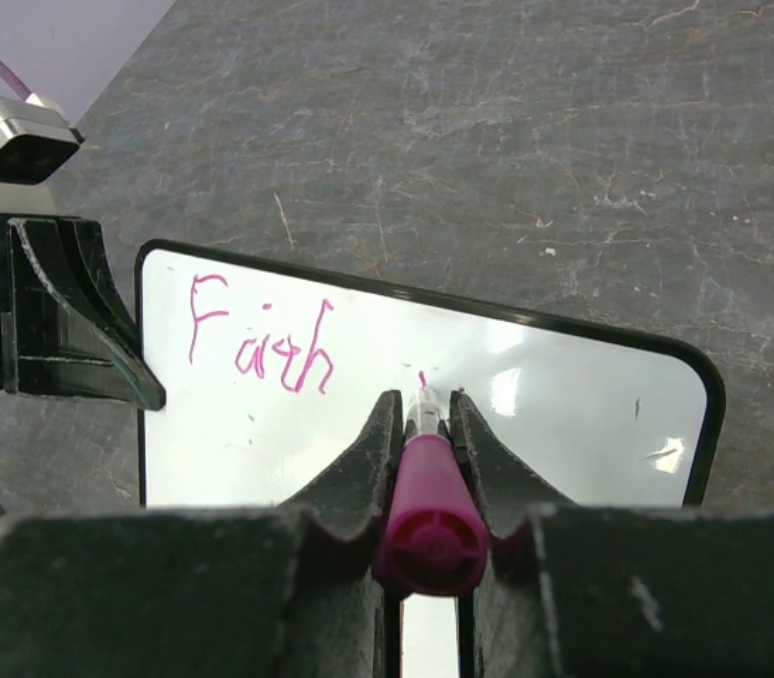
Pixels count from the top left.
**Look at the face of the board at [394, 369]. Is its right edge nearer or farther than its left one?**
nearer

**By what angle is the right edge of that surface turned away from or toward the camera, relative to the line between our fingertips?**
29 degrees toward the camera

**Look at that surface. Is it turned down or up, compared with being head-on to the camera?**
down

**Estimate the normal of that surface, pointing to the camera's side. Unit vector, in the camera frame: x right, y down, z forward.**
(-0.55, 0.15, -0.83)

